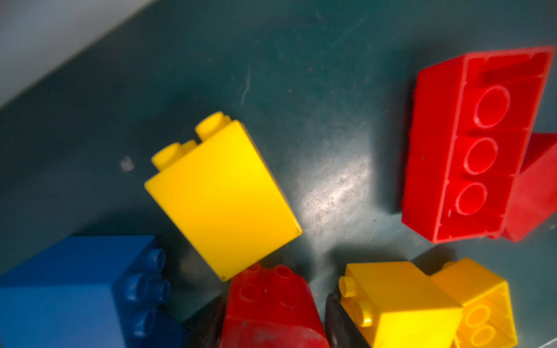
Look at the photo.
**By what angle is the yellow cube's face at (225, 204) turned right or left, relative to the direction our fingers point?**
Right by 5 degrees.

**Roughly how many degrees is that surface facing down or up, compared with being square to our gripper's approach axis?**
Up by 9 degrees.

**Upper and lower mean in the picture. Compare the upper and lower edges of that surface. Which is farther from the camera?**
The lower edge.

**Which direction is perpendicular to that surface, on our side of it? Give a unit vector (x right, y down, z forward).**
[0.12, 0.25, -0.96]

